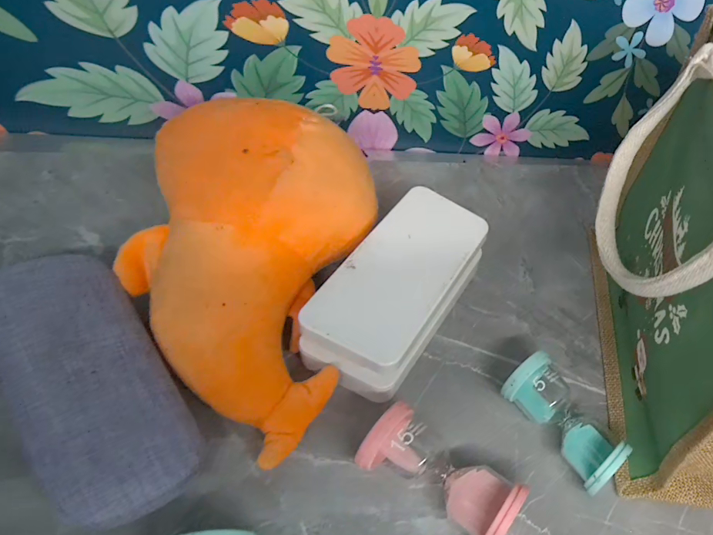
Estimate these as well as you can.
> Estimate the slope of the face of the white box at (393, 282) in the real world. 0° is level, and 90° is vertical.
2°
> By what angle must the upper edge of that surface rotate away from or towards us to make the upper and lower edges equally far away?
Turn it towards us by 32°
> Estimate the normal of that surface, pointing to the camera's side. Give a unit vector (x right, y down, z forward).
[0.03, -0.55, -0.84]
